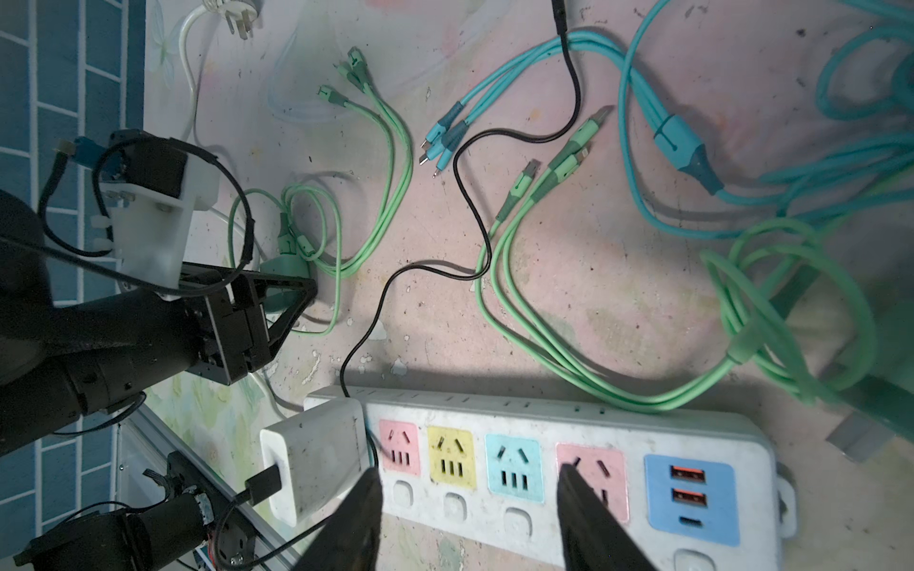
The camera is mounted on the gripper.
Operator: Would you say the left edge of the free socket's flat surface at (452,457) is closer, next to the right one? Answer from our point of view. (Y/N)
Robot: N
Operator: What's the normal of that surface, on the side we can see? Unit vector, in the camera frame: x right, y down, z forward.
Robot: (-0.48, 0.02, -0.87)
